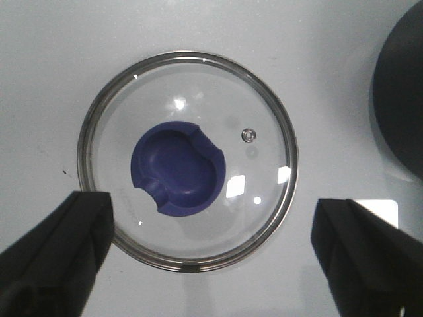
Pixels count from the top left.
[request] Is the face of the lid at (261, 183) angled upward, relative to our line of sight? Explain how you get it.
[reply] Normal (right, down, forward): [-0.06, 0.09, -0.99]
Result: nope
